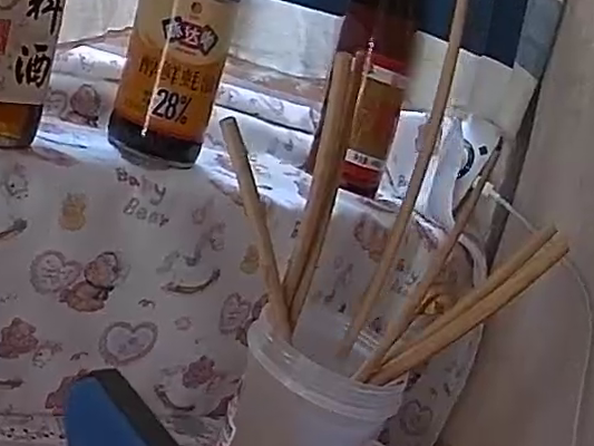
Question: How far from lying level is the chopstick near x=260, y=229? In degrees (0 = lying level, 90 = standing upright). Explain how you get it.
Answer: Ends: upper x=226, y=118; lower x=285, y=342
Axis, lower to upper (right, down, forward): (-0.23, -0.83, -0.51)
Up: (0.34, -0.92, -0.19)
Result: 52 degrees

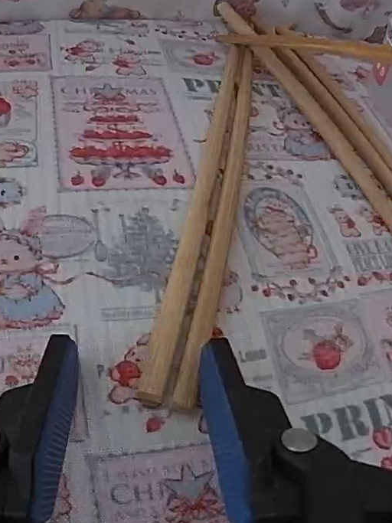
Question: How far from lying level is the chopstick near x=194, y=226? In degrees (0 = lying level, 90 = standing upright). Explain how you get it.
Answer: Ends: upper x=235, y=46; lower x=148, y=405
Axis, lower to upper (right, down, forward): (0.18, -0.79, 0.59)
Up: (0.24, -0.55, -0.80)
Result: 0 degrees

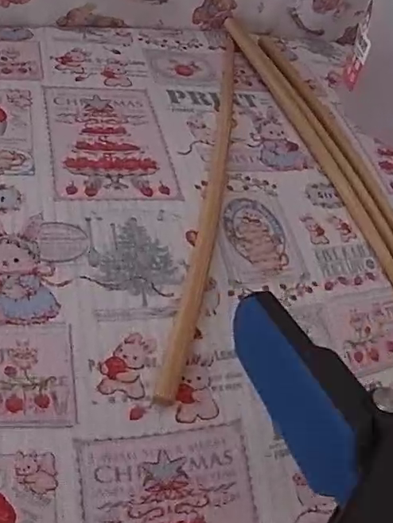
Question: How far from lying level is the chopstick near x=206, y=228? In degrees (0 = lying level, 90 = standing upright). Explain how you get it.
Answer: Ends: lower x=162, y=405; upper x=233, y=47
Axis, upper to lower (right, down, forward): (-0.16, 0.78, -0.61)
Up: (0.31, -0.54, -0.78)
Result: 1 degree

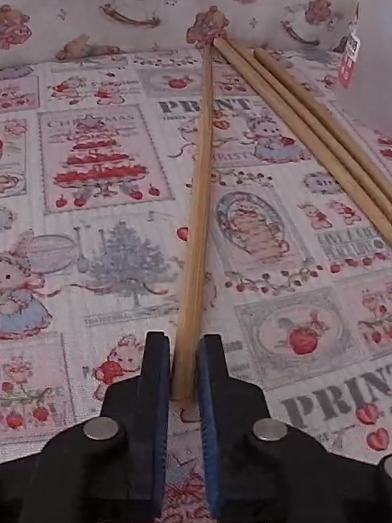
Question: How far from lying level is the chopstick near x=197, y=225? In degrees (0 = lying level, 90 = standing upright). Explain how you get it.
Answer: Ends: upper x=211, y=46; lower x=181, y=404
Axis, lower to upper (right, down, forward): (0.07, -0.80, 0.60)
Up: (0.15, -0.59, -0.80)
Result: 0 degrees

